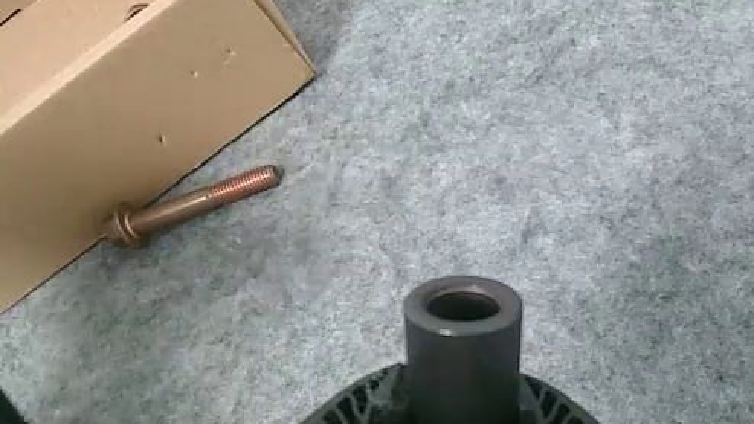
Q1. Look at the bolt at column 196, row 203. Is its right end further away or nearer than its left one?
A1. Nearer

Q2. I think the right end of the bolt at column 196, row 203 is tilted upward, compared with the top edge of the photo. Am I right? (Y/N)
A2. Y

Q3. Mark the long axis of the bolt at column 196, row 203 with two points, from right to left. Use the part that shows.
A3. column 281, row 173 and column 103, row 236

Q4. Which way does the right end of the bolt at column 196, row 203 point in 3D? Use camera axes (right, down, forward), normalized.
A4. (0.92, -0.33, -0.19)

